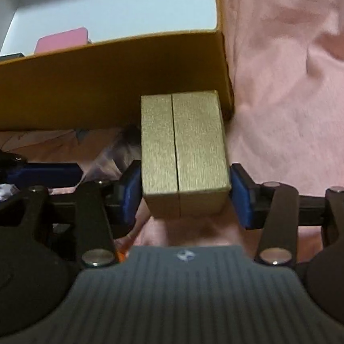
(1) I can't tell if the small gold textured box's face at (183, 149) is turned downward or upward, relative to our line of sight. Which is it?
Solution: up
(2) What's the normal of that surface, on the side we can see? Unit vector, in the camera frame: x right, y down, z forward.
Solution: (-0.08, -0.42, -0.90)
